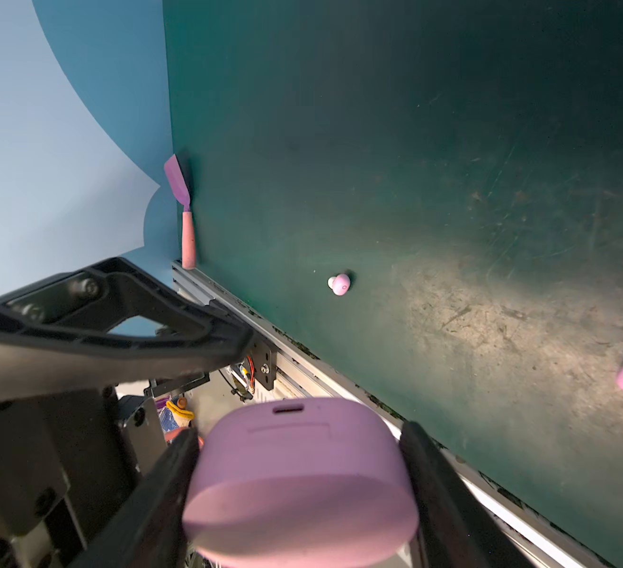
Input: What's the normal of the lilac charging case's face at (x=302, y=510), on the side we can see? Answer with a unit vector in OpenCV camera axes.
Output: x=0.06, y=0.45, z=-0.89
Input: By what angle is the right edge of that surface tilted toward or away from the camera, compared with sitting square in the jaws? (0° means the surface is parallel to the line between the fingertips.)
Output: 1° toward the camera.
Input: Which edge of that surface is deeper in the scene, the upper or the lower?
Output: The lower edge.
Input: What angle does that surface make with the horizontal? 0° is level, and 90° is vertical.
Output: 52°.
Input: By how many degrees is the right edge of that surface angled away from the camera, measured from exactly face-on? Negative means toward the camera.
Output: 2
